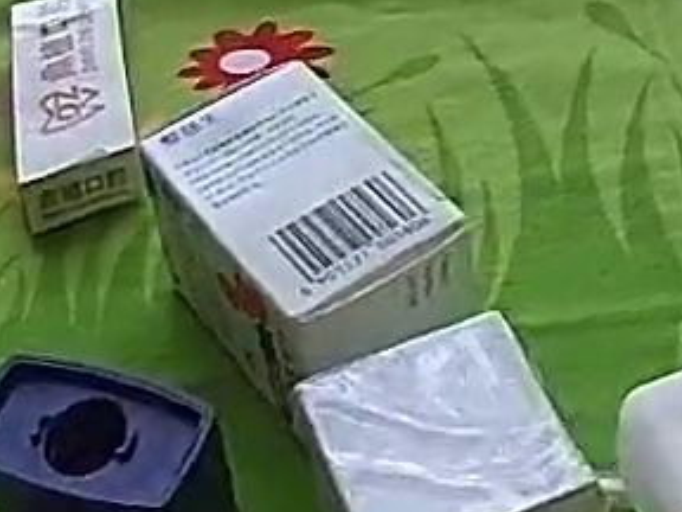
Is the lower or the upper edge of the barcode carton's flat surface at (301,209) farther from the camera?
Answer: Upper.
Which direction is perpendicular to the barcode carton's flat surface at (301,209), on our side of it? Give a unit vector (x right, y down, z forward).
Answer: x=-0.14, y=-0.72, z=-0.68
